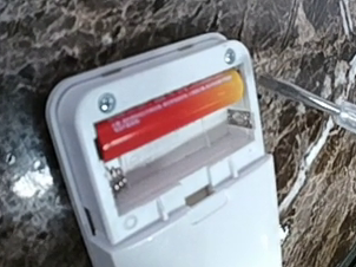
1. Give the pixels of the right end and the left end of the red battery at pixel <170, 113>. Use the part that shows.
<243, 82> and <96, 144>
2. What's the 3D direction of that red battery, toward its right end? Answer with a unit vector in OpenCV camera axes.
x=0.76, y=-0.35, z=0.56
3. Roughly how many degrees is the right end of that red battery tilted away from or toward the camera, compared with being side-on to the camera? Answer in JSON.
{"direction": "away", "degrees": 35}
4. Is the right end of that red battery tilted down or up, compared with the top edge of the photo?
Up.
